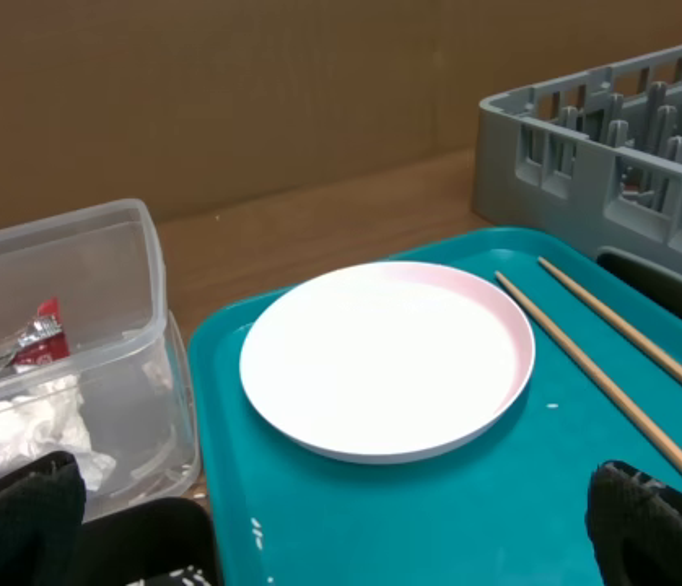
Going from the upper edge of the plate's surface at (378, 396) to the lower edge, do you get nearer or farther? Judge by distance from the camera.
Nearer.

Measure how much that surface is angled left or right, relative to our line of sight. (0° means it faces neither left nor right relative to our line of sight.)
Left by 4°.

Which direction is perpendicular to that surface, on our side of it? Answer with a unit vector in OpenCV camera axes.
(-0.09, -0.80, -0.59)

